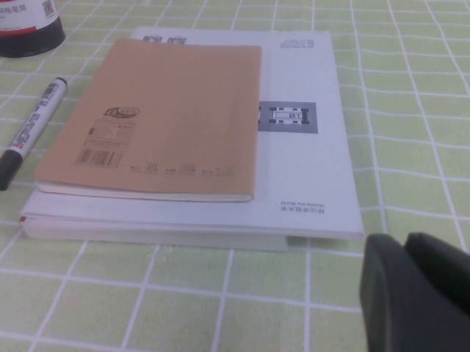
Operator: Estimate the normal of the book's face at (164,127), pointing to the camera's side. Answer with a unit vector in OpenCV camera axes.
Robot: (0.02, -0.74, -0.67)
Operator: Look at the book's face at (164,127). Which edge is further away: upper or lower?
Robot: the upper edge
